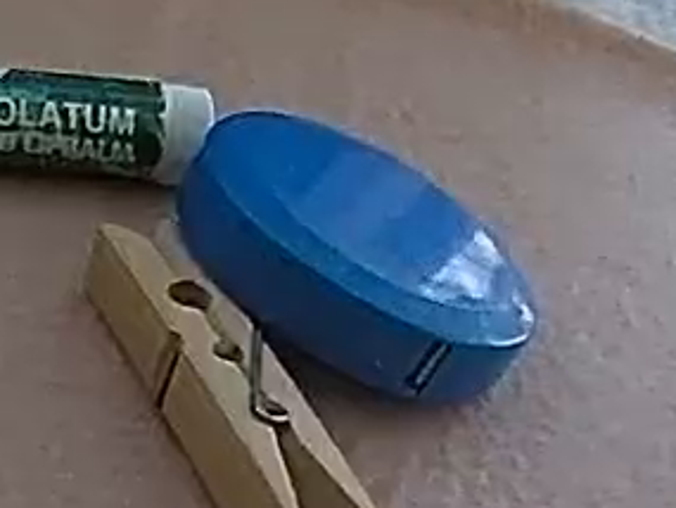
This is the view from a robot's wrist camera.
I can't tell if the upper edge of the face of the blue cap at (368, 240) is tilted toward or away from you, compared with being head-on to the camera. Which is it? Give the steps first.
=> Normal (right, down, forward): [0.42, -0.75, -0.51]
Result: Away
